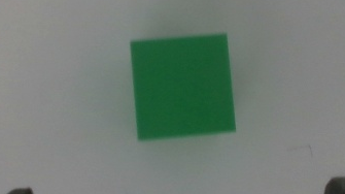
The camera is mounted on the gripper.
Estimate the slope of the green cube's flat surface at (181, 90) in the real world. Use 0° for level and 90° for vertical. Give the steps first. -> Normal (right, down, forward): [0.10, -0.10, -0.99]
Up: [0.07, -0.08, -0.99]
Result: 2°.
